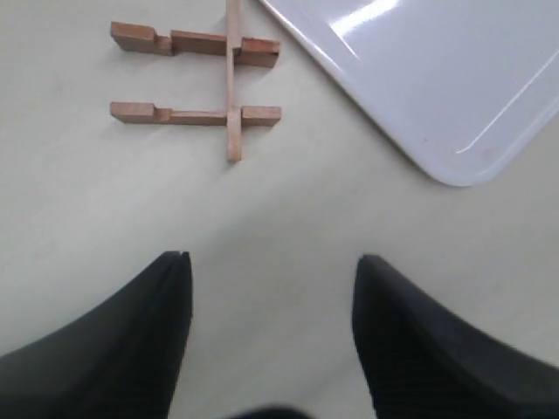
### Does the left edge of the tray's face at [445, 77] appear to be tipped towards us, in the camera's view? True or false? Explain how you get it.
Normal (right, down, forward): [0.12, 0.07, -0.99]
Result: True

